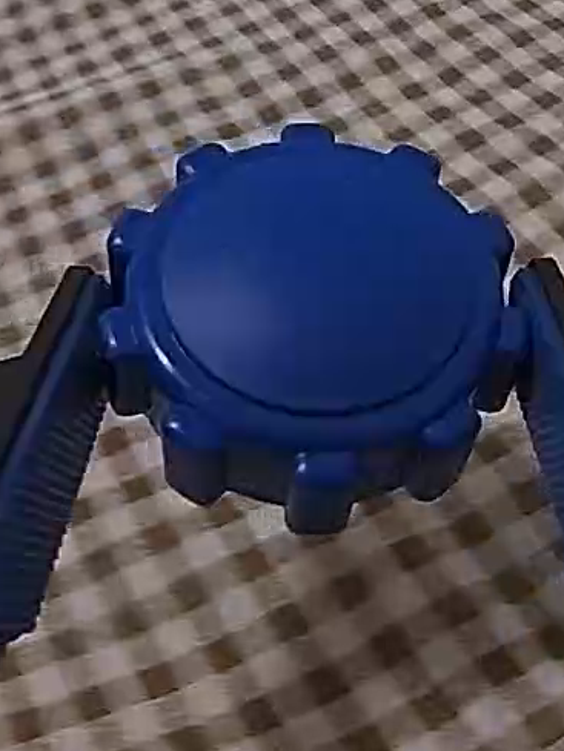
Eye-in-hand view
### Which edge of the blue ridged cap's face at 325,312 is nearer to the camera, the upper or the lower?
The lower edge.

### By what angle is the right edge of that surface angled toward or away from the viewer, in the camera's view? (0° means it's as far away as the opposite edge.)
Away from the viewer by 5 degrees.

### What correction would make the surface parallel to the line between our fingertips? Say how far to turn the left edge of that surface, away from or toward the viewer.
Turn it away from the viewer by 3 degrees.

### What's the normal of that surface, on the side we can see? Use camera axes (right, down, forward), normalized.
x=0.03, y=-0.43, z=-0.90

